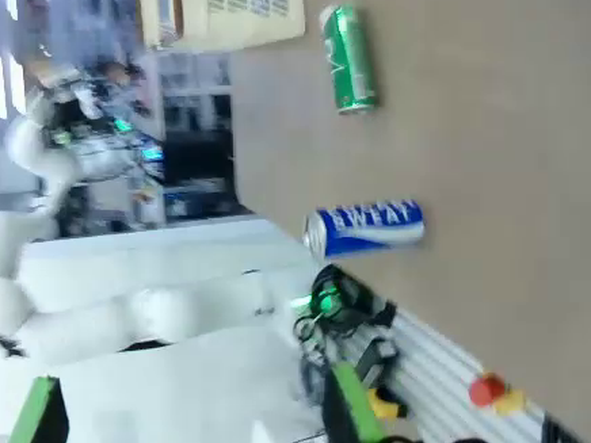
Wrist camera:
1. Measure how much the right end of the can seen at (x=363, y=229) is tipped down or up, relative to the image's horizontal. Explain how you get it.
Ends: right (x=423, y=218); left (x=302, y=239)
Result: 10° up
